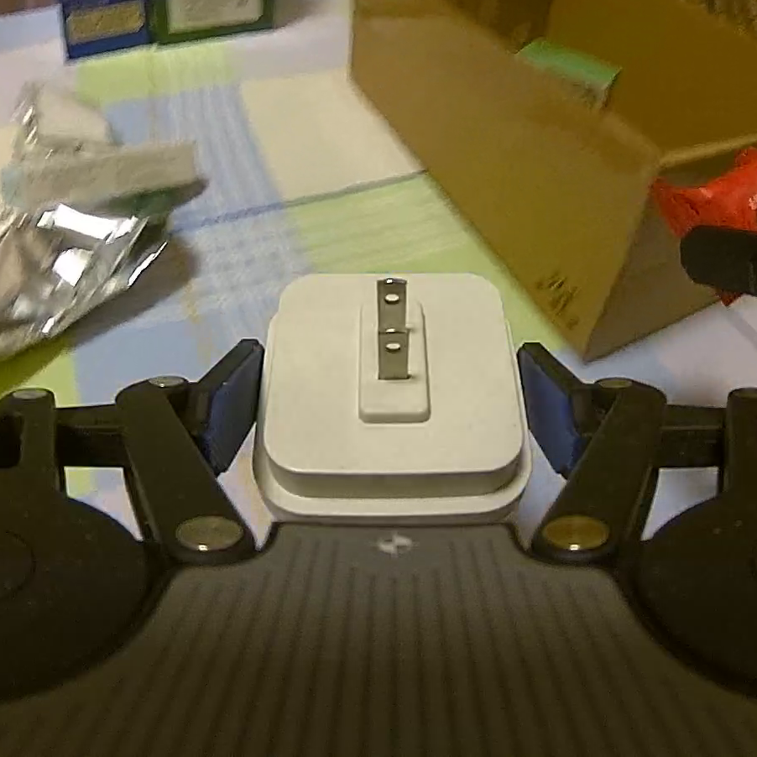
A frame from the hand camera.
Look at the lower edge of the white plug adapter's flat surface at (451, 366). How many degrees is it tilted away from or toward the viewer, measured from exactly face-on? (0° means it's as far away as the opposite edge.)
37 degrees toward

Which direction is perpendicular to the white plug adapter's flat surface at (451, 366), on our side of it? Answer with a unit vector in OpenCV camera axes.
[0.00, -0.58, -0.82]

